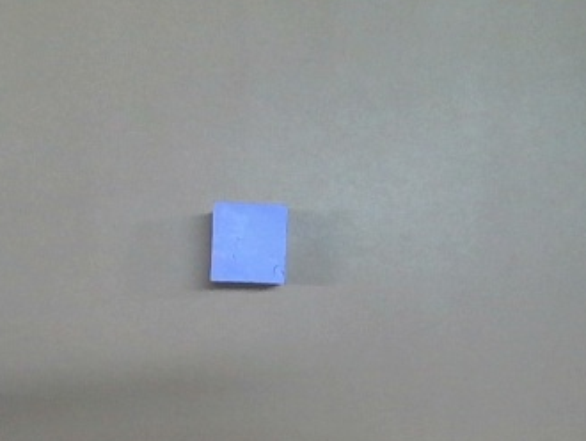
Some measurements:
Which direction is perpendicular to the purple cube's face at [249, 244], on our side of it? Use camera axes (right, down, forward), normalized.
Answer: x=0.05, y=-0.07, z=-1.00
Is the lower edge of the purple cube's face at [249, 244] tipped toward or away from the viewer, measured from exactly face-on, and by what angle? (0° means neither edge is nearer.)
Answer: toward by 2°
